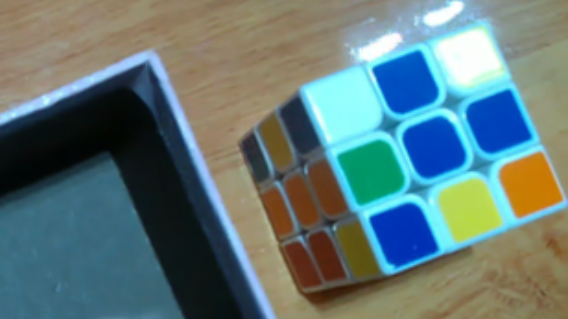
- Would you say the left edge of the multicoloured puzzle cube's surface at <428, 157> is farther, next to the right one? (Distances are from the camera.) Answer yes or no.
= No
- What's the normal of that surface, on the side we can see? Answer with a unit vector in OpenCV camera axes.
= [0.34, -0.23, -0.91]
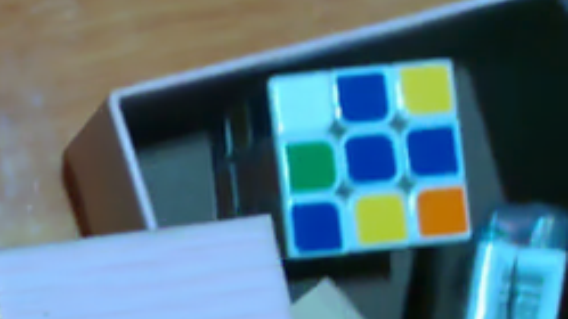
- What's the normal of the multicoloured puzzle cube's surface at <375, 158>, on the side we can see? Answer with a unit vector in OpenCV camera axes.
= [0.32, -0.16, -0.94]
